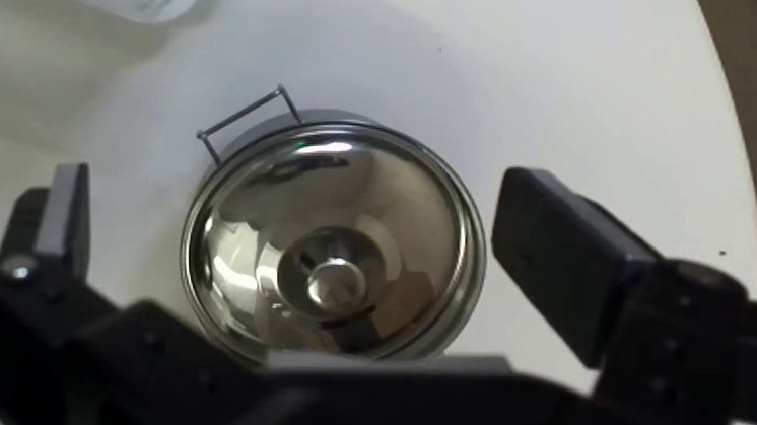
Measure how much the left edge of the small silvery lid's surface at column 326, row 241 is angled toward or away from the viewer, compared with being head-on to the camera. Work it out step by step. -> Normal (right, down, forward): x=0.08, y=0.29, z=-0.95
Result: 1 deg toward the viewer
